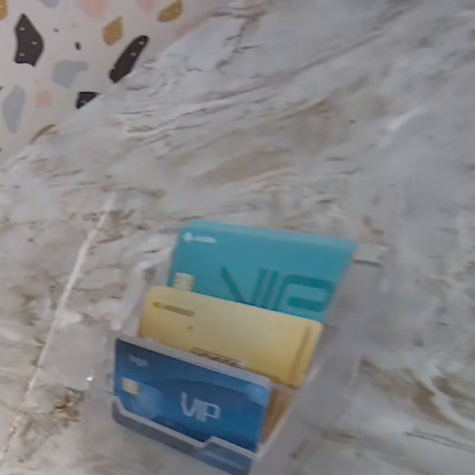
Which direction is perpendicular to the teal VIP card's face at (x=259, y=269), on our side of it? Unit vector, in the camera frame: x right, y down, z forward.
[-0.43, -0.08, -0.90]
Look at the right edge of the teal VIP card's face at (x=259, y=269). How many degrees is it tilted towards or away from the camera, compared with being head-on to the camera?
24 degrees towards the camera
